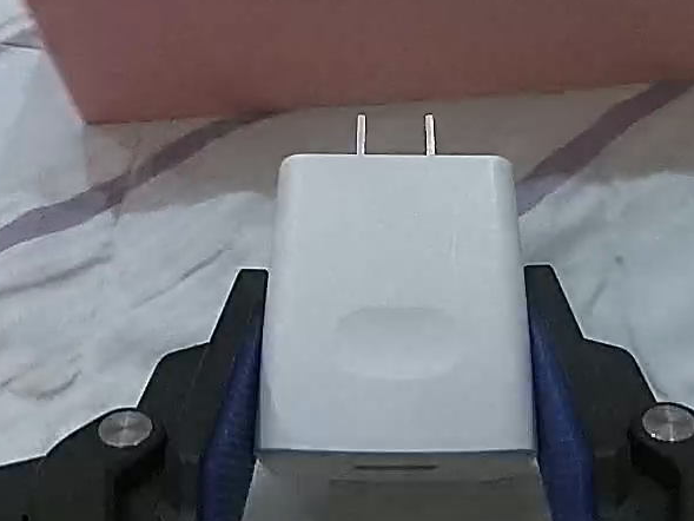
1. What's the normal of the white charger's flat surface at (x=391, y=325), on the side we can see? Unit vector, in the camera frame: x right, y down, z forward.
[0.01, -0.43, -0.90]
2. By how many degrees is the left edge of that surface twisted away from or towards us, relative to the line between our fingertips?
2 degrees towards
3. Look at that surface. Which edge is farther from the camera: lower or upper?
upper
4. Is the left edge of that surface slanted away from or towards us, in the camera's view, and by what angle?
4 degrees towards
